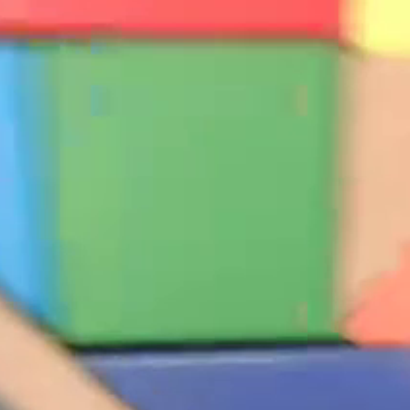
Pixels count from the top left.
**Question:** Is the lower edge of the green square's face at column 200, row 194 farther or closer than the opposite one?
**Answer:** Farther.

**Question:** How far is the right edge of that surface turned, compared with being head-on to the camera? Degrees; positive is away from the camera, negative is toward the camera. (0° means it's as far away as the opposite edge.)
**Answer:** -8

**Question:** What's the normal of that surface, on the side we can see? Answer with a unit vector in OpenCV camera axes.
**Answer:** x=-0.13, y=0.15, z=-0.98

